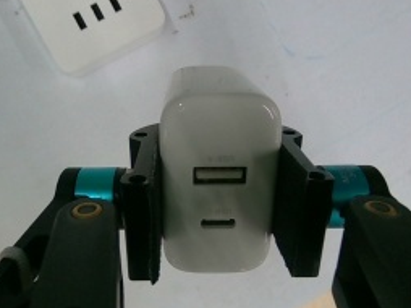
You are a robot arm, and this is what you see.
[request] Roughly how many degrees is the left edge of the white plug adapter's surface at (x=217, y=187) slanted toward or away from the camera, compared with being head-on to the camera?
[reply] 7 degrees toward
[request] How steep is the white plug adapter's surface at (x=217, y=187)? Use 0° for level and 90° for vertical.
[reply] 14 degrees
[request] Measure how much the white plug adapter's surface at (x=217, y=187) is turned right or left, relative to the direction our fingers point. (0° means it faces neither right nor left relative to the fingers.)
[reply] 0 degrees
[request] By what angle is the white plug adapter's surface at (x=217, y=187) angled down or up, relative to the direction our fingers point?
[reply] 0 degrees
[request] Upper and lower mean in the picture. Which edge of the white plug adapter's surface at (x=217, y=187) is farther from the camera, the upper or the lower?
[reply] lower
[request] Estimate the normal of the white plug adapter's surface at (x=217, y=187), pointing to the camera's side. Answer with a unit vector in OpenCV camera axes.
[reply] [0.07, 0.31, -0.95]
